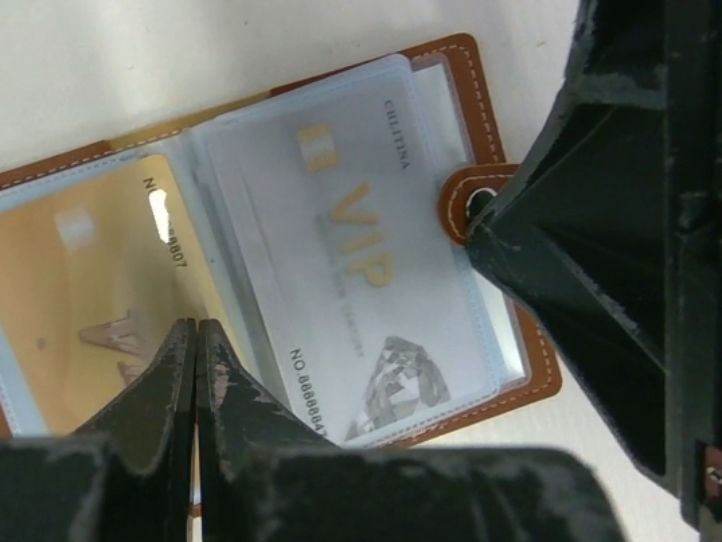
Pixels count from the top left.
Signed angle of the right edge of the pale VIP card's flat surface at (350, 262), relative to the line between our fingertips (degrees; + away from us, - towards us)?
5
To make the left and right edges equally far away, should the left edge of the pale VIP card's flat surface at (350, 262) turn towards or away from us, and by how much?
turn it 19° away from us
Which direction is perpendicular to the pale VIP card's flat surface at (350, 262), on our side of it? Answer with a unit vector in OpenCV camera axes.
[0.34, 0.06, -0.94]
